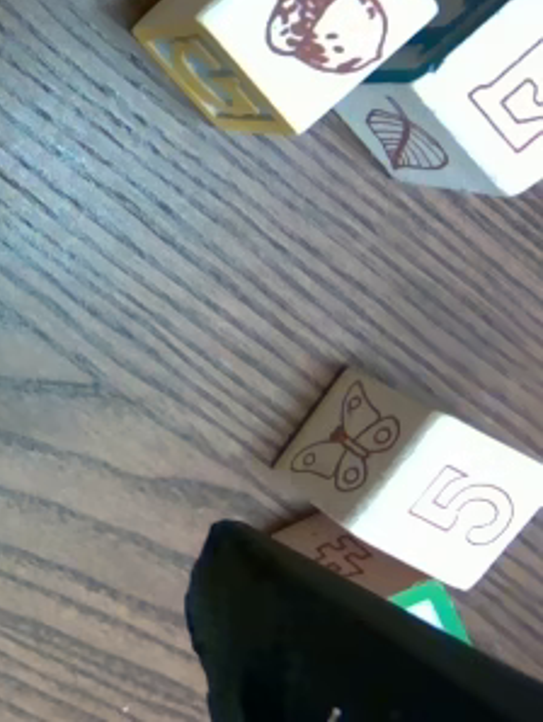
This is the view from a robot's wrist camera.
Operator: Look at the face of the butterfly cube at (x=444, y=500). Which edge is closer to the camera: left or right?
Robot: left
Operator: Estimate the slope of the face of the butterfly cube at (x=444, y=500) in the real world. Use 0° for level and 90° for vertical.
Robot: 4°
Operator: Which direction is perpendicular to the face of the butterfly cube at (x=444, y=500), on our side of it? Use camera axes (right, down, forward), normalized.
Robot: x=0.46, y=0.26, z=-0.85
